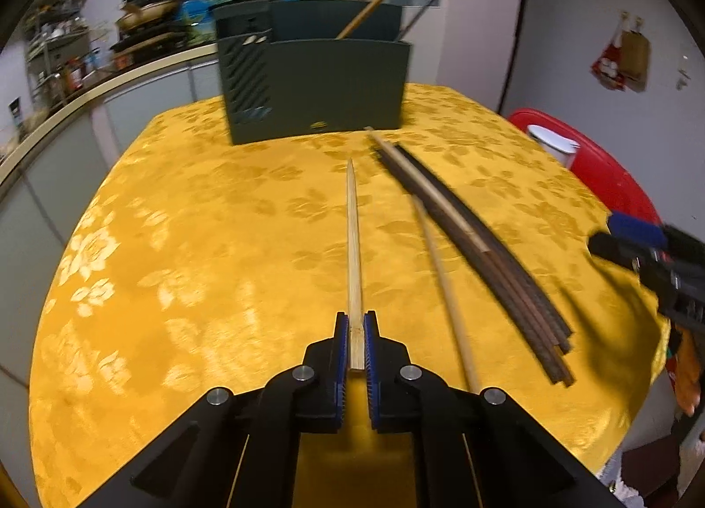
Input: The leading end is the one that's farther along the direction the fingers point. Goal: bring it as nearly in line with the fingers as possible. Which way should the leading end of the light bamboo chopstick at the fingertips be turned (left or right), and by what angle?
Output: Turn it 1 degree right.
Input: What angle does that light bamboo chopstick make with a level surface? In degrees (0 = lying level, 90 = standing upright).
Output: 3 degrees.
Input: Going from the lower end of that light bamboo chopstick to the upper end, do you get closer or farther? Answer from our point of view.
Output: Farther.
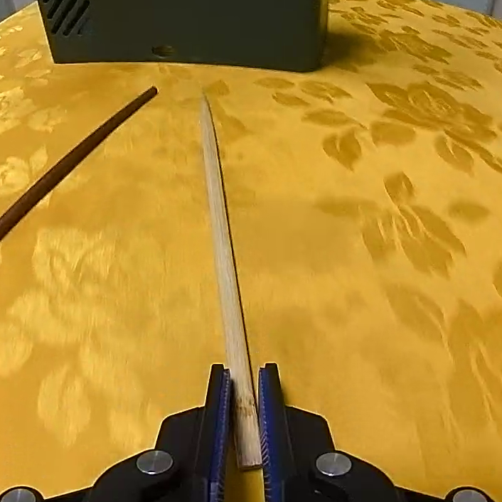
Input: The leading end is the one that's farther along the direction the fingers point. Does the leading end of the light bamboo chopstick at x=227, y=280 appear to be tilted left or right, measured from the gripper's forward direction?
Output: Left.
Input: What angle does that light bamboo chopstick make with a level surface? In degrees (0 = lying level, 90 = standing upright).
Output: 0 degrees.
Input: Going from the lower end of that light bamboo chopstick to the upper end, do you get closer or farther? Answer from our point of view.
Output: Farther.
